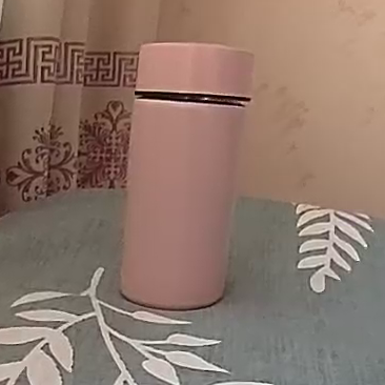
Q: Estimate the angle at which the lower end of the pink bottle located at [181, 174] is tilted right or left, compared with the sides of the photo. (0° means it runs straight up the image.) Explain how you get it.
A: Ends: lower [164, 308]; upper [201, 43]
Result: 8° left.
